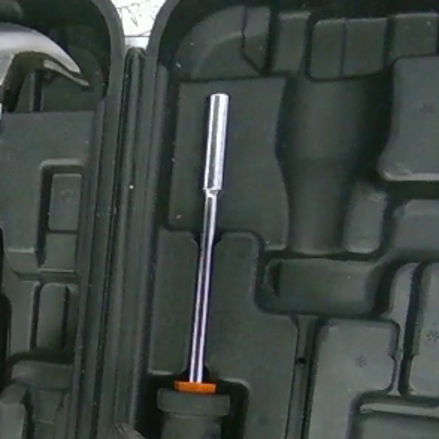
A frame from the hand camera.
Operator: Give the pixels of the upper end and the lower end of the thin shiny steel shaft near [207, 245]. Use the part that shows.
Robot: [219, 94] and [195, 383]
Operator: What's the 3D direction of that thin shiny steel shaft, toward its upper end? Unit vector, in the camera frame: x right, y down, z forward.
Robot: [0.05, -0.97, 0.22]
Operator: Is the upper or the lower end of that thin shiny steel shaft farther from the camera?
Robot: upper
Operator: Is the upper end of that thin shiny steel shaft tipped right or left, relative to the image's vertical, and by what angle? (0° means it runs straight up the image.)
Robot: right by 5 degrees
